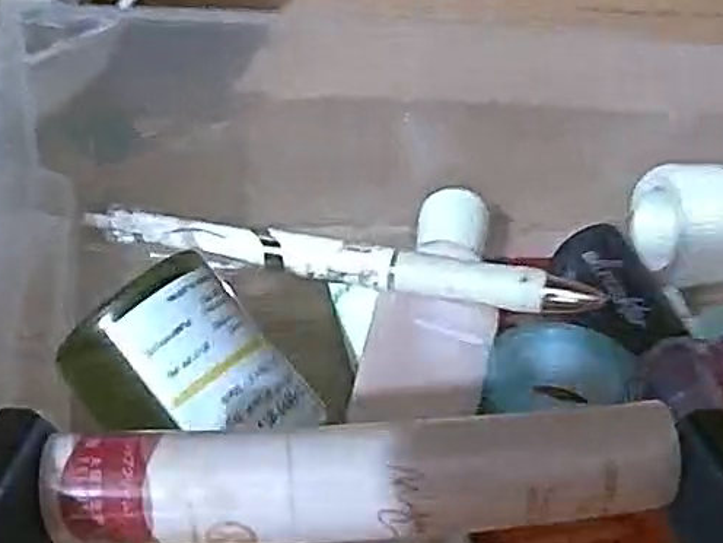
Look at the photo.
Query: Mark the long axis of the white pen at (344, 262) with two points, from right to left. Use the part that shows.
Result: (605, 302) and (85, 216)
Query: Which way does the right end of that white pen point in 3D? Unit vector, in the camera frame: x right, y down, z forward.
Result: [0.97, 0.16, -0.19]
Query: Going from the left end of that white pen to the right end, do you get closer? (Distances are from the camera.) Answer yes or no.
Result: Yes.
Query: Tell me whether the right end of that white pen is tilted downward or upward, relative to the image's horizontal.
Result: Down.
